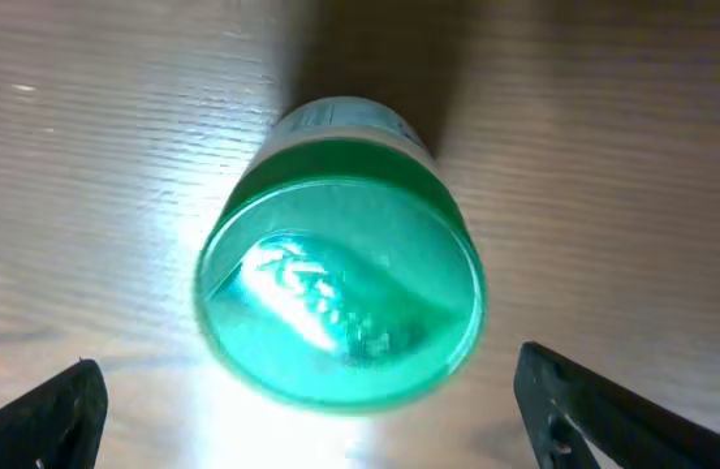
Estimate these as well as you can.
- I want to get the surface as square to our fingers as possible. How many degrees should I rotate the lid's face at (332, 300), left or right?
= turn it right by 4°
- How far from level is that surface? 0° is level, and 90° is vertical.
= 13°
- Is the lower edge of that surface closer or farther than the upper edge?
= farther
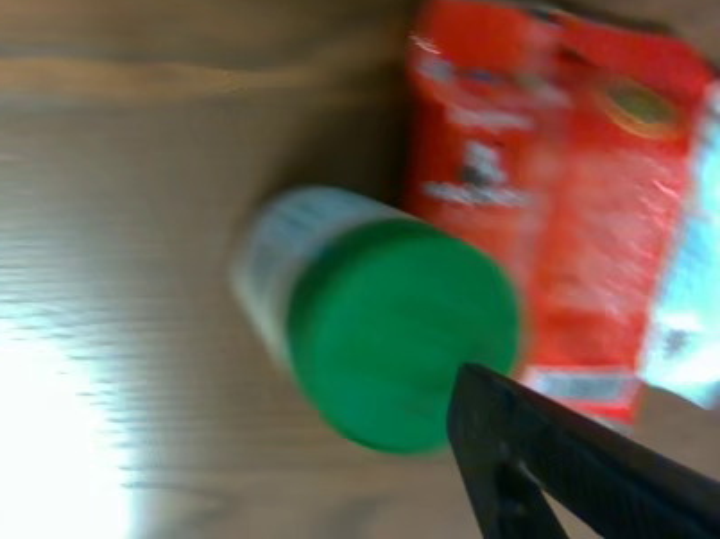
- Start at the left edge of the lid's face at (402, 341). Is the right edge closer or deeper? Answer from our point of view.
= deeper
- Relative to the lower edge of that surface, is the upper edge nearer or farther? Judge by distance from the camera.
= nearer
